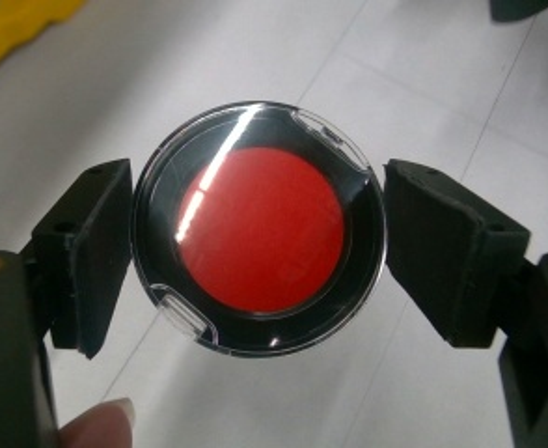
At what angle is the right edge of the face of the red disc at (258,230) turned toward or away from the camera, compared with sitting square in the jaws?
Away by 1 degree.
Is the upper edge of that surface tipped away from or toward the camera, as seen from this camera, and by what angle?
Away by 8 degrees.
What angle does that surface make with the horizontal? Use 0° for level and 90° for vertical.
12 degrees.
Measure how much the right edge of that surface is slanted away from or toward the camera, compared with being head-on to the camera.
Away by 5 degrees.
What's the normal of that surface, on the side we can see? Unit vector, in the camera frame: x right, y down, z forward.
(0.12, -0.15, -0.98)
